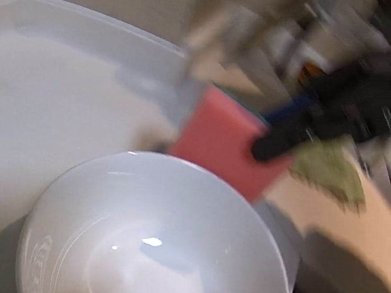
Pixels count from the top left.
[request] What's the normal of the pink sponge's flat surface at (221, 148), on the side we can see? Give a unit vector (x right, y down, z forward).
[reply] x=-0.30, y=0.37, z=-0.88
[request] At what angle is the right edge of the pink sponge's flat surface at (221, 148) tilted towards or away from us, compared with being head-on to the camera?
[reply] 15 degrees towards
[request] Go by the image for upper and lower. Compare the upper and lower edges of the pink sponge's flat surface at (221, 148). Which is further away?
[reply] Lower
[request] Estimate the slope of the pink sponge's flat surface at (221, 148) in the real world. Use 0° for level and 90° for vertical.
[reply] 83 degrees
